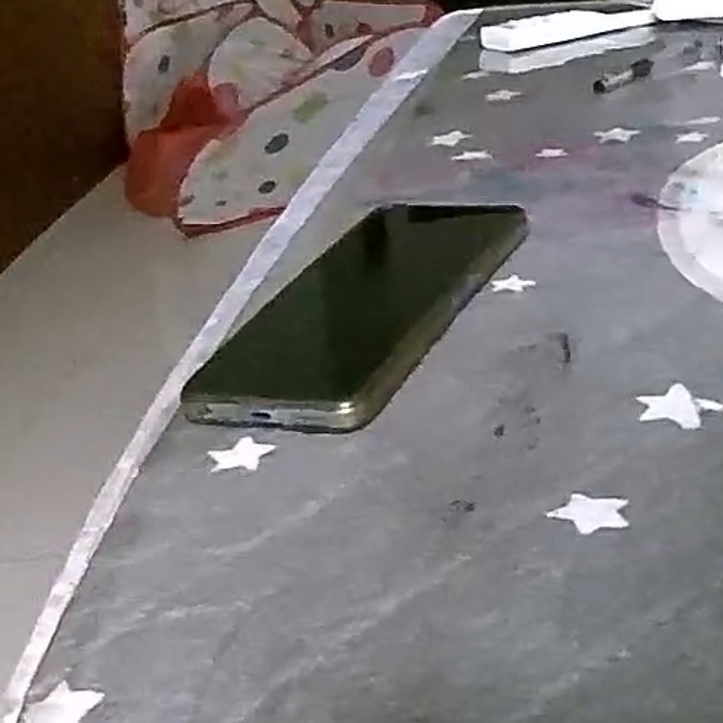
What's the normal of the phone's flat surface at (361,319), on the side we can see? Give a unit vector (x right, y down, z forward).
(-0.15, -0.88, -0.46)
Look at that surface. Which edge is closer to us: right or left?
the right edge
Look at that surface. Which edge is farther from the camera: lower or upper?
the upper edge
